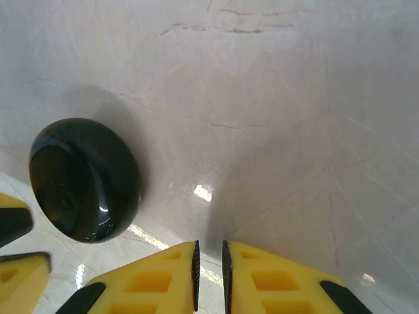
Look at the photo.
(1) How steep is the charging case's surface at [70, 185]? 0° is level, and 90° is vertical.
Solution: 3 degrees
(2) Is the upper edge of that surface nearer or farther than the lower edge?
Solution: nearer
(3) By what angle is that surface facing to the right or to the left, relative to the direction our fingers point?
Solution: to the left by 24 degrees
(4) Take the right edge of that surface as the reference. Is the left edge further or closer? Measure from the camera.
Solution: further
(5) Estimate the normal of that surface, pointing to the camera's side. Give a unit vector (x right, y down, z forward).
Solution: [-0.39, 0.24, -0.89]
